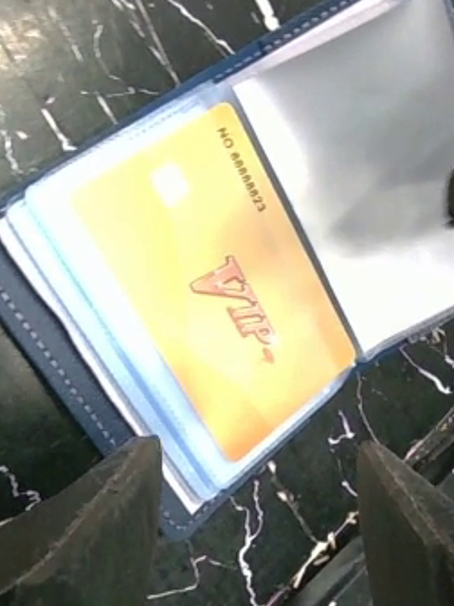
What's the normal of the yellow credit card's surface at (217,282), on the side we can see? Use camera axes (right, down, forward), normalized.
x=0.48, y=0.01, z=-0.88
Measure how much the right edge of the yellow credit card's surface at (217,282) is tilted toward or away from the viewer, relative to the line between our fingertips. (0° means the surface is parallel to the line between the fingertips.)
31° away
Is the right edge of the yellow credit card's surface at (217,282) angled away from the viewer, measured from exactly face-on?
Yep
